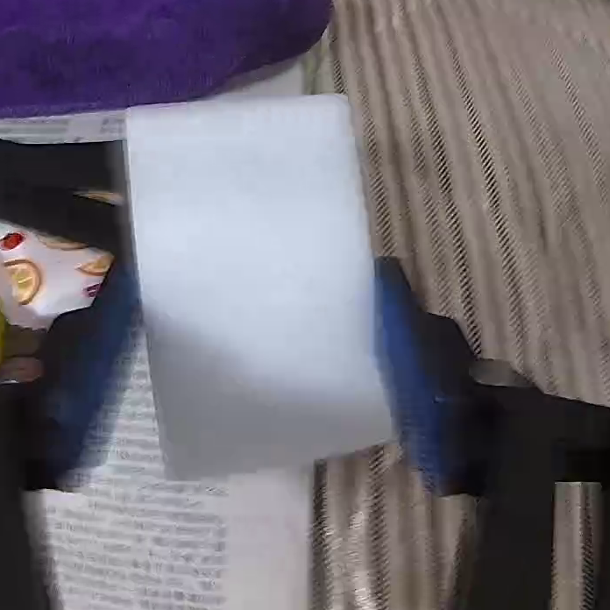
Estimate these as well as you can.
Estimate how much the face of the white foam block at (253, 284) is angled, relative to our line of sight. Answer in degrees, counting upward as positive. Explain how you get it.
Normal (right, down, forward): (0.15, 0.12, -0.98)
Result: -5

